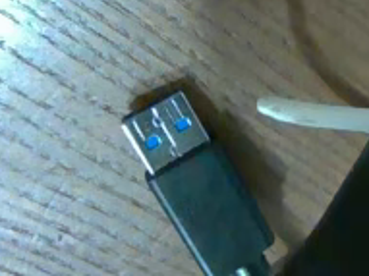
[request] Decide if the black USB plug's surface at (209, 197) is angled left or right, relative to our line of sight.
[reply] right
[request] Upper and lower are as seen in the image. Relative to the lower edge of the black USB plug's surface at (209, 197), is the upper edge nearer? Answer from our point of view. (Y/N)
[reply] Y
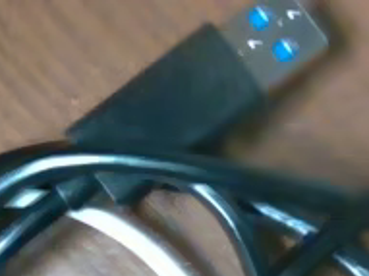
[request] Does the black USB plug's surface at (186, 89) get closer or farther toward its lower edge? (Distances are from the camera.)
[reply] closer
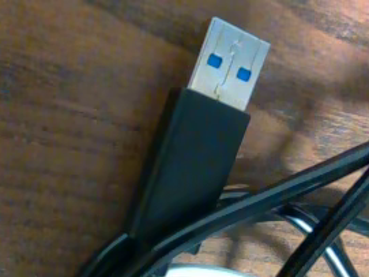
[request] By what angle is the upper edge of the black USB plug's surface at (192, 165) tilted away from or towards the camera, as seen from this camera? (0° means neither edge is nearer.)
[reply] towards by 8 degrees
